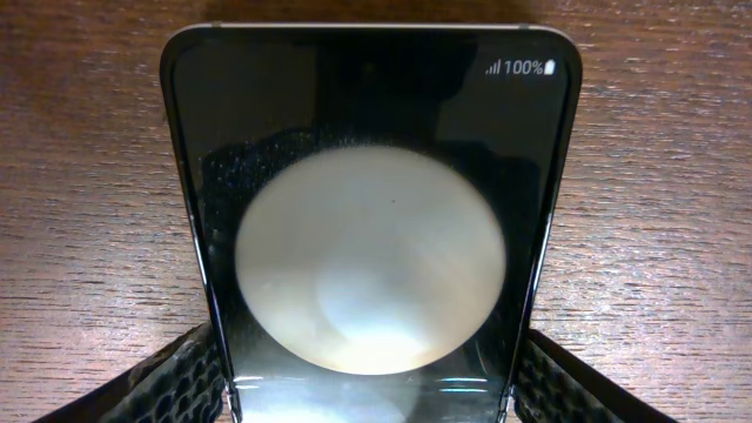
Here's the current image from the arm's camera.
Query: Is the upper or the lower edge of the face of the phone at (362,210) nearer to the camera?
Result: Upper.
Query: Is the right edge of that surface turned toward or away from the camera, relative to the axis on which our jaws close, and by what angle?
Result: 1° away.
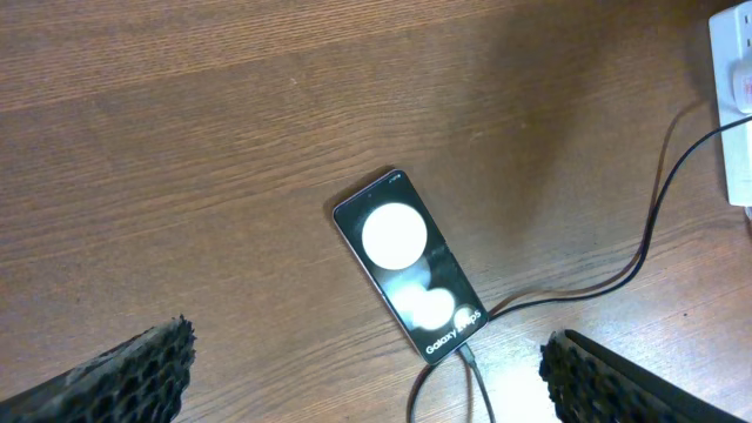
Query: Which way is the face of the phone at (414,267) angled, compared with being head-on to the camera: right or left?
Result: Right.
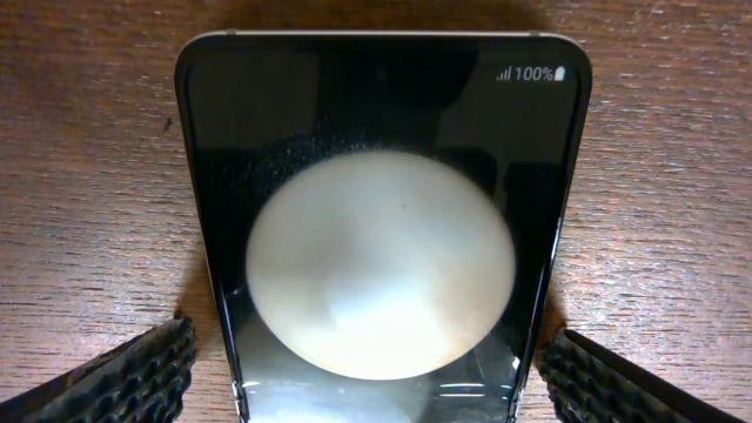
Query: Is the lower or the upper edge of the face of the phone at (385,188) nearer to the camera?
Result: Upper.
